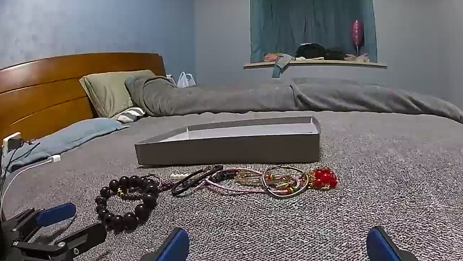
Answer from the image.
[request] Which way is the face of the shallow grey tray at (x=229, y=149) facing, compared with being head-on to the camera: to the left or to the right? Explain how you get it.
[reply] Normal (right, down, forward): x=-0.31, y=0.18, z=-0.93
Result: Left.
